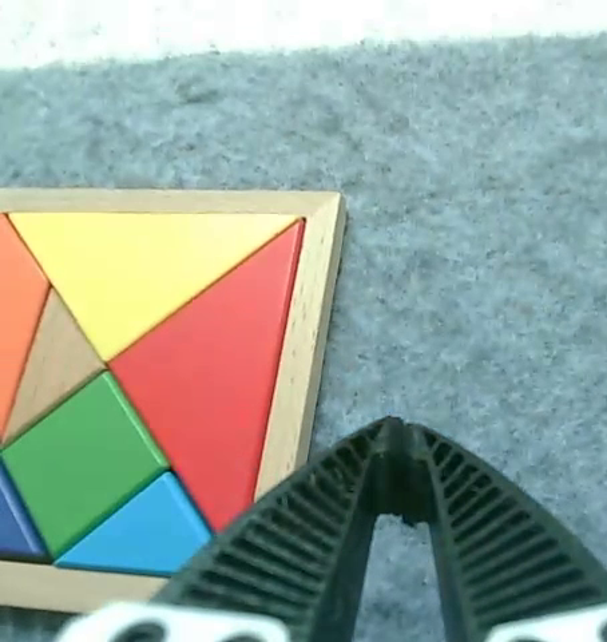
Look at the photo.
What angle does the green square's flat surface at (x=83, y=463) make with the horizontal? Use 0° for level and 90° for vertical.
1°
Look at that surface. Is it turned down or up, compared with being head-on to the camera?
Up
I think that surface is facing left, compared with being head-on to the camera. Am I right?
Yes
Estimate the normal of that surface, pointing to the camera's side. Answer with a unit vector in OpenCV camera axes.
[-0.32, -0.37, -0.87]
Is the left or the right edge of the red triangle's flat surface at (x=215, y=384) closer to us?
Right
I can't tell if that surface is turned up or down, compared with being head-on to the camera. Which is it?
Up
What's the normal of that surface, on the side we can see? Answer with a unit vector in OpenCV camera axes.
[-0.30, -0.37, -0.88]
